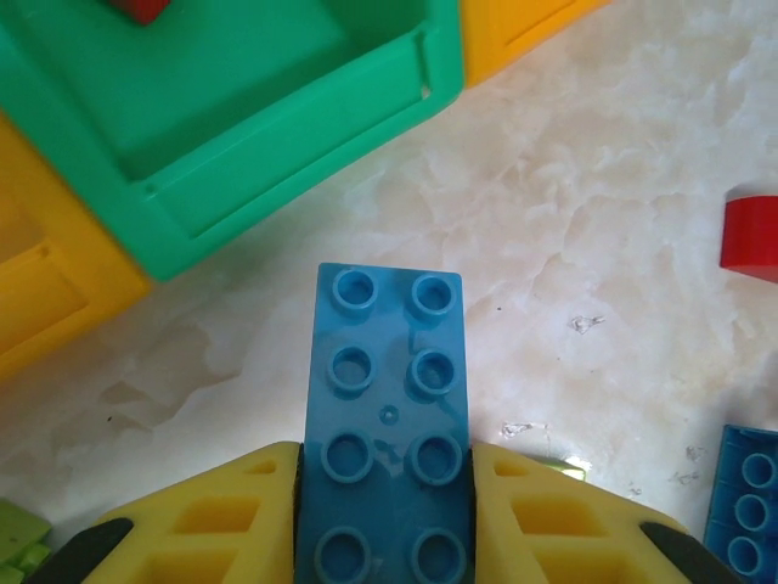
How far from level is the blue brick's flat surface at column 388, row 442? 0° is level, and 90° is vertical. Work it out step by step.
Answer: Normal (right, down, forward): [0.10, -0.41, -0.91]
Up: [0.20, -0.13, -0.97]
Result: 17°
